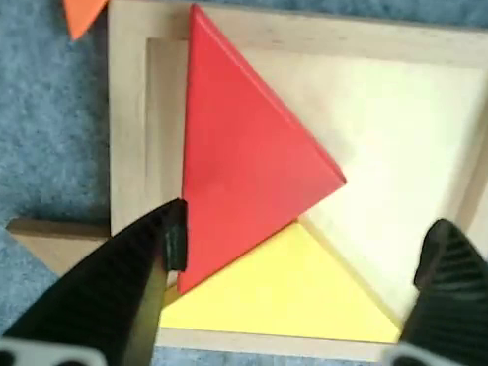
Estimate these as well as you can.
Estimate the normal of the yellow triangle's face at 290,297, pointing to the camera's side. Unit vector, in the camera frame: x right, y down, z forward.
(0.05, 0.52, -0.85)

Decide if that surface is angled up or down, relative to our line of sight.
down

